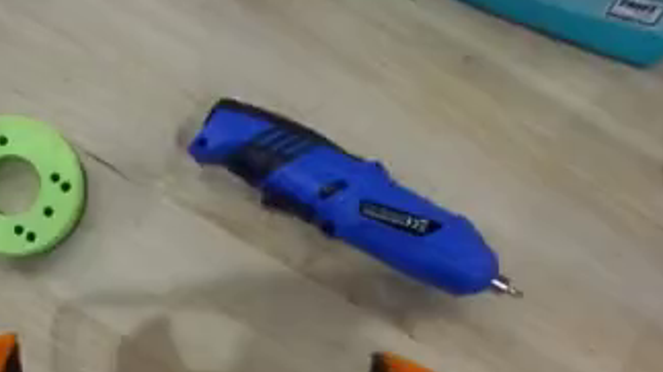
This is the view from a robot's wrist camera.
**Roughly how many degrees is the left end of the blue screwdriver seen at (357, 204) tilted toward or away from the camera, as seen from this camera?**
6° toward

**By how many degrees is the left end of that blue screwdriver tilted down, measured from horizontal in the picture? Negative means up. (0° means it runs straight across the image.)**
-31

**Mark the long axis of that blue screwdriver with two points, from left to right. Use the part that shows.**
(208, 113) and (516, 300)

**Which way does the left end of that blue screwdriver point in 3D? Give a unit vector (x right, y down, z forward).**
(-0.85, -0.53, -0.06)

